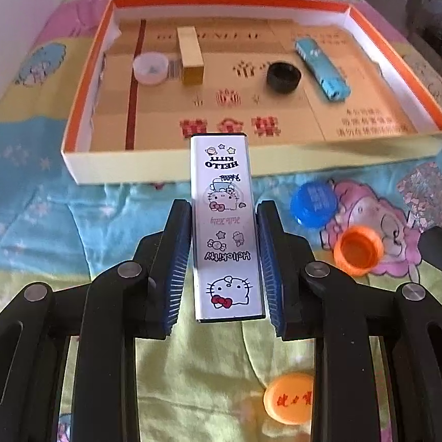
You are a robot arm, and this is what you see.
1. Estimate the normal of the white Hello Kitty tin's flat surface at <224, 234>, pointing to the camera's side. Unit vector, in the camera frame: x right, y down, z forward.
(0.05, -0.26, -0.97)
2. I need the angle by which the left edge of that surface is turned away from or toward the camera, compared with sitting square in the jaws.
toward the camera by 3°
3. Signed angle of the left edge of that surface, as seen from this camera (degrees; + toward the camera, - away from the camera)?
3
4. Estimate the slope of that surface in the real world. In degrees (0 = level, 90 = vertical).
12°
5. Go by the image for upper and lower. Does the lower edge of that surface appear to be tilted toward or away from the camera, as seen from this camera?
toward the camera
